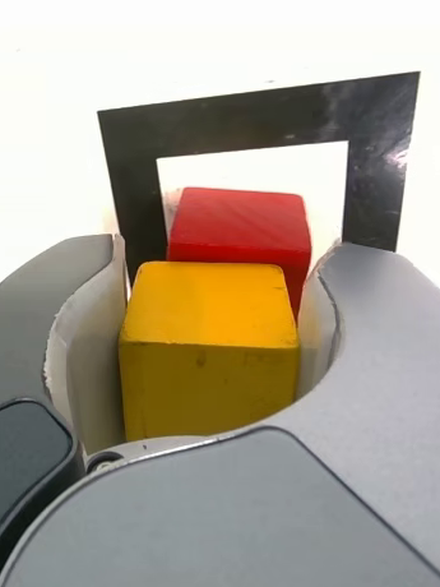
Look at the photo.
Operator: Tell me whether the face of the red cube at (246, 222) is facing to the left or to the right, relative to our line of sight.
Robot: To the right
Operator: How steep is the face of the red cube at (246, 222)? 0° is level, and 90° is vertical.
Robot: 89°
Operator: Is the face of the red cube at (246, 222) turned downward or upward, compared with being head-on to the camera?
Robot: Upward
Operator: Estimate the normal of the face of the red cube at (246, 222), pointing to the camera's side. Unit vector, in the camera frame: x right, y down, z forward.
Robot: x=0.08, y=-0.84, z=-0.54
